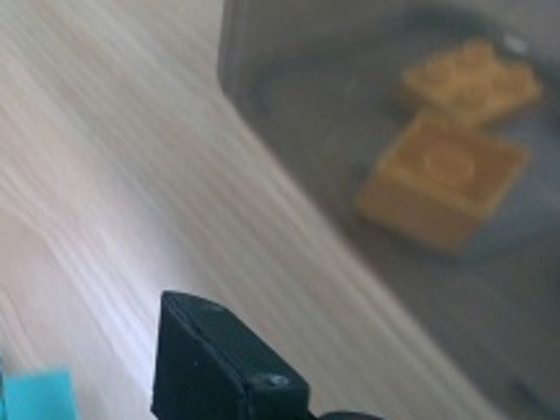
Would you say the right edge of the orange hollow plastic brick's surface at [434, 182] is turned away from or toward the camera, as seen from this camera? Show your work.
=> Normal (right, down, forward): [-0.80, 0.37, -0.48]
Result: toward the camera
